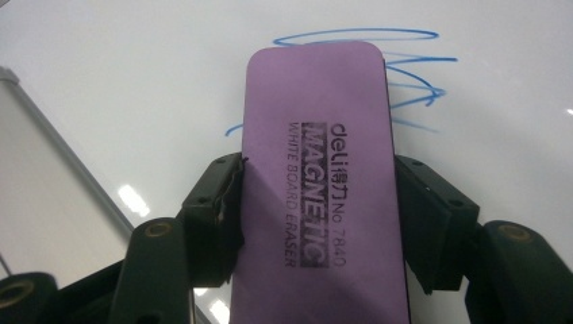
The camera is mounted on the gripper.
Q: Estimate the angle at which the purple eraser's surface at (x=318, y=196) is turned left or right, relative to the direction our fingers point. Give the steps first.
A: Normal (right, down, forward): x=-0.11, y=-0.24, z=-0.96
Fingers: x=-0.01, y=-0.29, z=0.96
Result: left by 8°
